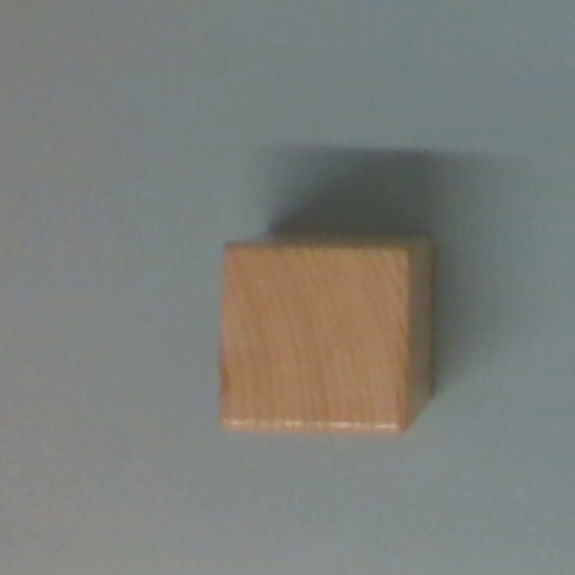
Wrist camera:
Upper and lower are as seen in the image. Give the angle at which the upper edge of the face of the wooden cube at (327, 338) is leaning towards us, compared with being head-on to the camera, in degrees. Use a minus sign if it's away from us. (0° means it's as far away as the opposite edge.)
6
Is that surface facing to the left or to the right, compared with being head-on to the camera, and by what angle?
to the left by 11°
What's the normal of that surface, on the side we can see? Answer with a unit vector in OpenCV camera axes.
x=-0.21, y=0.08, z=-0.97
